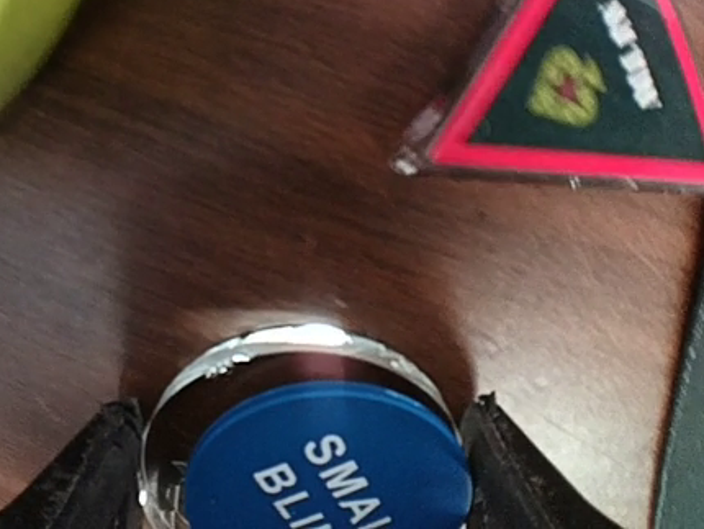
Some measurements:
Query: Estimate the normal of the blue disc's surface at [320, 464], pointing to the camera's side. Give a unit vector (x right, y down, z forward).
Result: [0.09, 0.14, -0.99]
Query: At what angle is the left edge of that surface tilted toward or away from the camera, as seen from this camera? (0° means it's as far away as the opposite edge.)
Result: toward the camera by 2 degrees
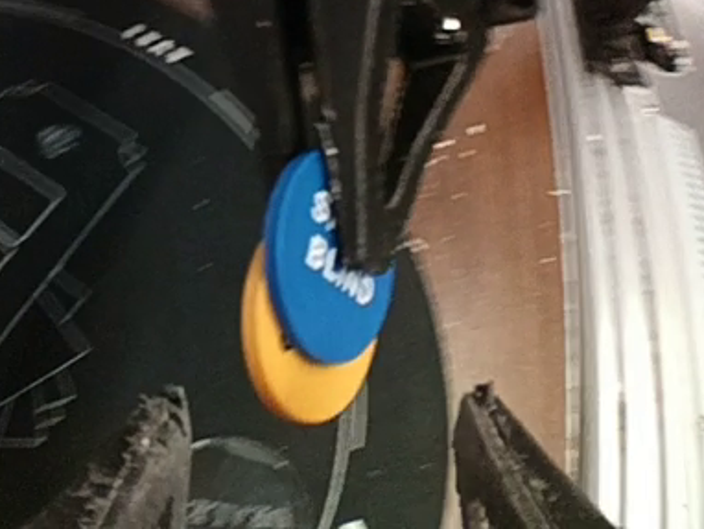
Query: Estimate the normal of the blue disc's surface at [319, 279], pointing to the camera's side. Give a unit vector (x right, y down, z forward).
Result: [0.84, 0.01, -0.54]
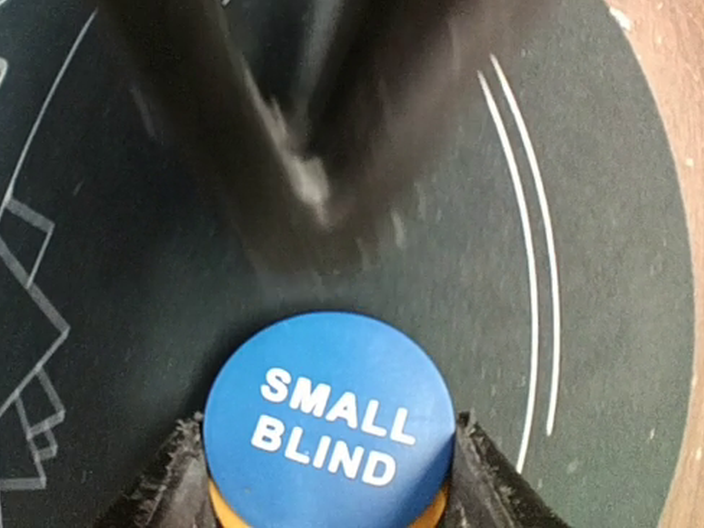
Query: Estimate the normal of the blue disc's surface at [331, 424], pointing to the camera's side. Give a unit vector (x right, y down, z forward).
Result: [0.03, -0.29, -0.96]
